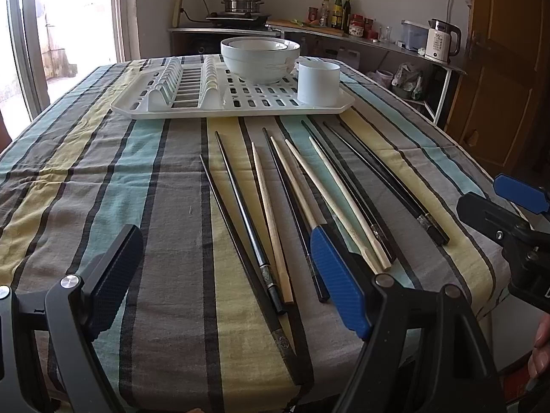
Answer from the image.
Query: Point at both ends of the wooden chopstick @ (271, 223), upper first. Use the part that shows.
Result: (252, 142) and (288, 304)
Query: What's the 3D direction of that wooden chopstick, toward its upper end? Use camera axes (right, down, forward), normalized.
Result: x=-0.19, y=-0.70, z=0.69
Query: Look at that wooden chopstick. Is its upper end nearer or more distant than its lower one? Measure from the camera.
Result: more distant
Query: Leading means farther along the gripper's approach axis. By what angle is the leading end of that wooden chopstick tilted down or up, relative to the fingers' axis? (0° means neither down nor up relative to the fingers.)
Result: up by 18 deg
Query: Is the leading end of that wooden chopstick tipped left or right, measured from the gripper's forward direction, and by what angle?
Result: left by 2 deg
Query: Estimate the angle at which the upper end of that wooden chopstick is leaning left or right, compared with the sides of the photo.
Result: left by 13 deg
